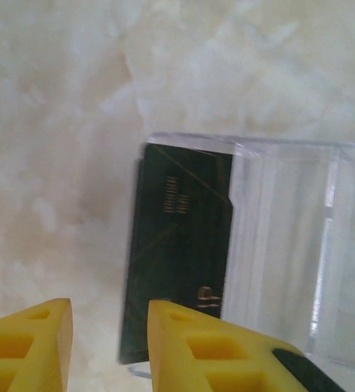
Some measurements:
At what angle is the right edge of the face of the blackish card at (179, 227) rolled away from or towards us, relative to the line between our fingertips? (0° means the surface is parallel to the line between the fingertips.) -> away from us by 5 deg
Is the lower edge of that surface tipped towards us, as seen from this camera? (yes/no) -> no
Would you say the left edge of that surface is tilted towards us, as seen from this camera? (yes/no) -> yes
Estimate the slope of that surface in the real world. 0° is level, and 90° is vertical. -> 28 deg
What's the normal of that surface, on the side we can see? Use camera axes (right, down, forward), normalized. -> [0.29, 0.10, -0.95]
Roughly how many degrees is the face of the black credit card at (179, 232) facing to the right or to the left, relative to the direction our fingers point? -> to the right by 5 deg
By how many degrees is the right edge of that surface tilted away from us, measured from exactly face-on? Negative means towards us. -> 17
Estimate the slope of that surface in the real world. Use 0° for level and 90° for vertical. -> 28 deg
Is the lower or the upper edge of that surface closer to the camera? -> the upper edge
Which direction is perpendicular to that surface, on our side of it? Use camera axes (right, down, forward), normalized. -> [0.29, 0.09, -0.95]
